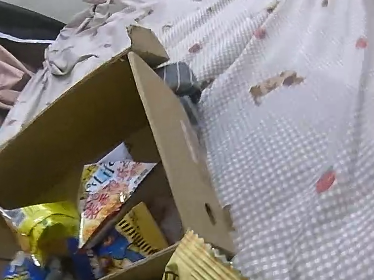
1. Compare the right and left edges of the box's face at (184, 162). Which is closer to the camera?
left
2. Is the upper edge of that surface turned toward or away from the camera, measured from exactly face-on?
away
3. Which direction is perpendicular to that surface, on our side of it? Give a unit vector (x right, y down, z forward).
[0.86, -0.46, -0.21]
